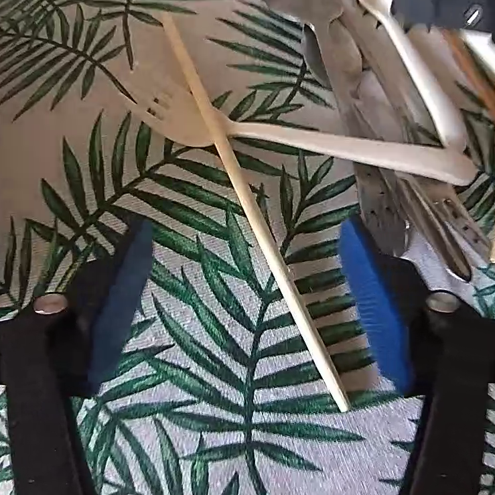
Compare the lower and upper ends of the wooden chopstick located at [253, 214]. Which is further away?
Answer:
upper
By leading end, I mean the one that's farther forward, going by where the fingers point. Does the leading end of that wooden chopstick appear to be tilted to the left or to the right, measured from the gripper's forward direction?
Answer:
left
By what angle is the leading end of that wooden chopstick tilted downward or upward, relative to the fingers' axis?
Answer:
40 deg up
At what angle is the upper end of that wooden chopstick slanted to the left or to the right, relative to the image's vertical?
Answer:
25 deg left
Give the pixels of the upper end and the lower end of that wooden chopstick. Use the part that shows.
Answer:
[164, 12] and [347, 410]
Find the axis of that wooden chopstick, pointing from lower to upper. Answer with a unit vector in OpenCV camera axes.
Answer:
(-0.38, -0.88, 0.27)
